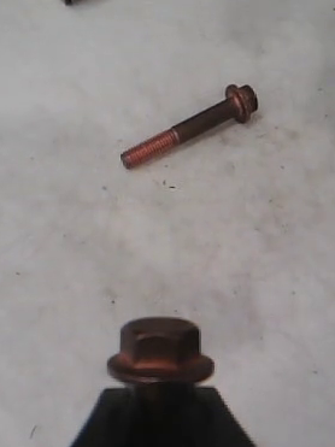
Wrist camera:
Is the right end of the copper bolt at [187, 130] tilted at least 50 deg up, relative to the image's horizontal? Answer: no
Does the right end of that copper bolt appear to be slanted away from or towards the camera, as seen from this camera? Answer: away
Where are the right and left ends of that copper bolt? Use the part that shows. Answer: [255, 95] and [122, 163]
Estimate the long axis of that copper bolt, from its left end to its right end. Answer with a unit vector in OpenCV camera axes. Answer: x=0.87, y=-0.46, z=0.20
